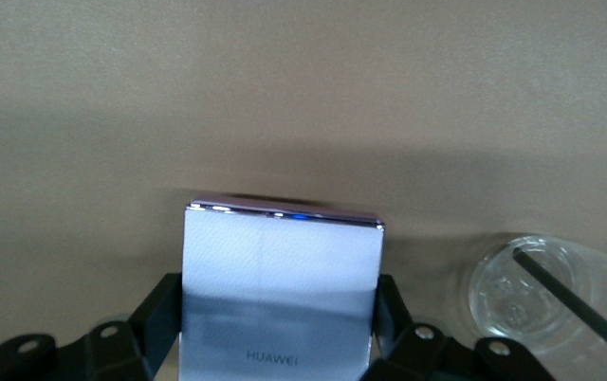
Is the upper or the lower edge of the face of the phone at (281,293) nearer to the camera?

upper

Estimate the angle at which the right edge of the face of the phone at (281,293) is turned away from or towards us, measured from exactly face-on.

towards by 6°

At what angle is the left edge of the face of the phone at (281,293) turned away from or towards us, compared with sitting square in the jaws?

away by 2°

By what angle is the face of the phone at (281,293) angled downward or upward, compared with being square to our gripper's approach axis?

0°

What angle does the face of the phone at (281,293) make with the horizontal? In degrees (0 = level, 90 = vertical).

6°

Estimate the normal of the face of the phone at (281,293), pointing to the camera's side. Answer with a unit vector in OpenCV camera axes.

(-0.03, 0.20, -0.98)

